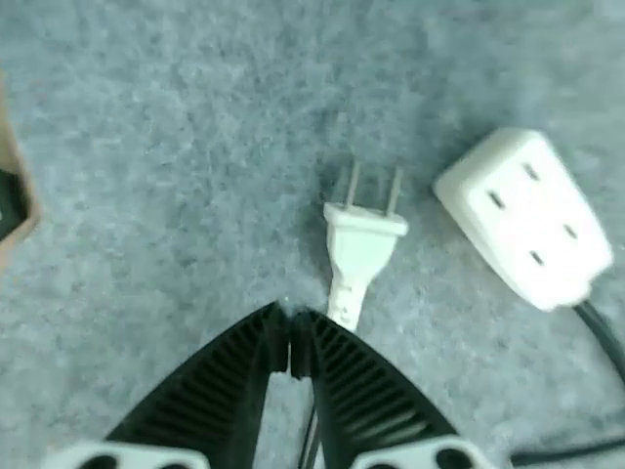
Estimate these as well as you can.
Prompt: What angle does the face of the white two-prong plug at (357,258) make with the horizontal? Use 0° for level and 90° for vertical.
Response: 5 degrees

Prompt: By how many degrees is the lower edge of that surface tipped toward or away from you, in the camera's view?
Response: 18 degrees away from me

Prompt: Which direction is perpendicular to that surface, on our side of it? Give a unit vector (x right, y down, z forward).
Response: (0.07, 0.26, -0.96)

